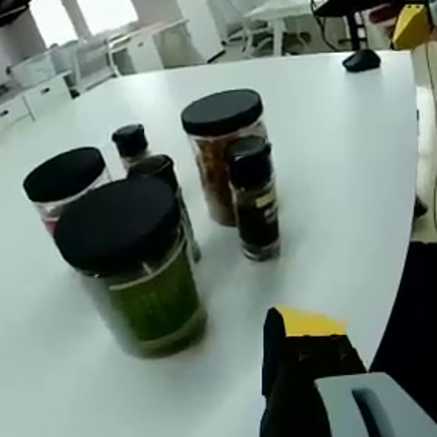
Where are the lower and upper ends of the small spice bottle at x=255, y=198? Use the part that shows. x=262, y=259 and x=244, y=137
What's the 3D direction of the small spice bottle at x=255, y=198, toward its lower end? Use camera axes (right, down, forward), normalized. (0.18, 0.80, 0.58)
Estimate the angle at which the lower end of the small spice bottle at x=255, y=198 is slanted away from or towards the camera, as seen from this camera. away by 34 degrees
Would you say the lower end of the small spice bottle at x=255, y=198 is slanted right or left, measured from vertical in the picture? right
